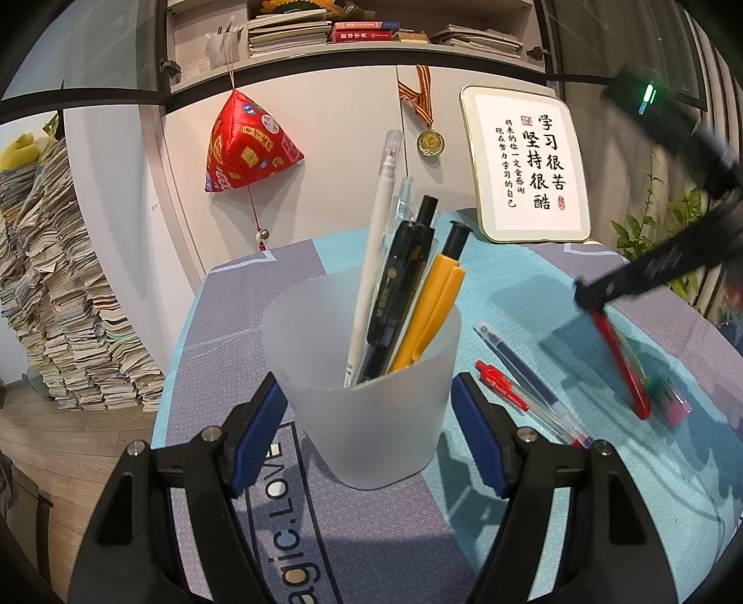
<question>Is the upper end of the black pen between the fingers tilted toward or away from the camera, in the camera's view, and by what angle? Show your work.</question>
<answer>Ends: upper 426,195; lower 367,386
Axis, lower to upper (right, down, forward): (0.26, -0.91, -0.31)
Result: 16° toward the camera.</answer>
